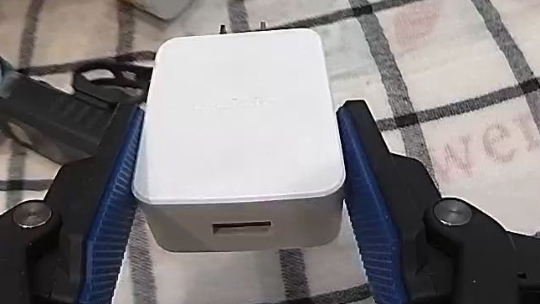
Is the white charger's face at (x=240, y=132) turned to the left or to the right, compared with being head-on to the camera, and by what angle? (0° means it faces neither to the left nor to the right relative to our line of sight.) Left by 6°
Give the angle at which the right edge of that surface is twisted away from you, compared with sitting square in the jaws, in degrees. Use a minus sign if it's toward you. -5
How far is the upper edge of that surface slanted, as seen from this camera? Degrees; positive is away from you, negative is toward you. 34
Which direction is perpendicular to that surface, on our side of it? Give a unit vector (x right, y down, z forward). [-0.04, -0.53, -0.85]
